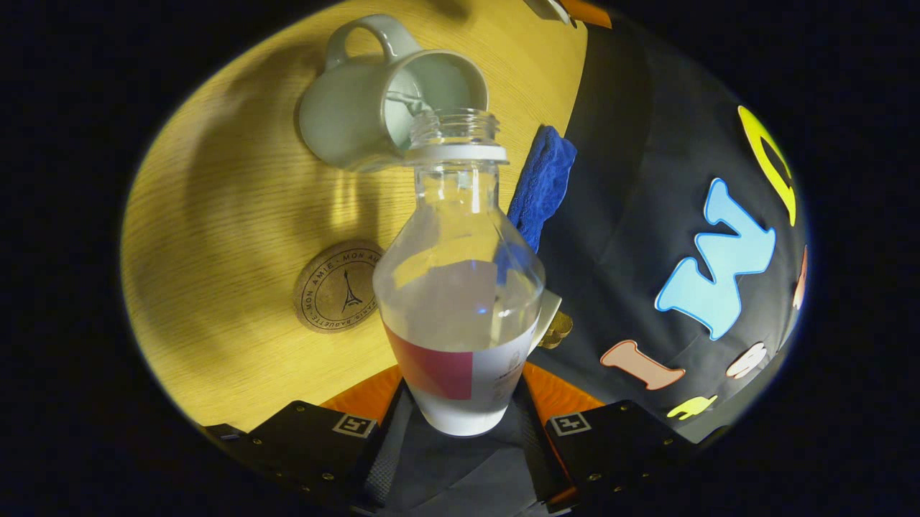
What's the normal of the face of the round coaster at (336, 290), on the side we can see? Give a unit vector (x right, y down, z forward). (0.77, 0.44, -0.47)
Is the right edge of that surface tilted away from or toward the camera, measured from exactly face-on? Away from the camera.
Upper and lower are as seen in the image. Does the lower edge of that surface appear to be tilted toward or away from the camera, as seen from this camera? Away from the camera.
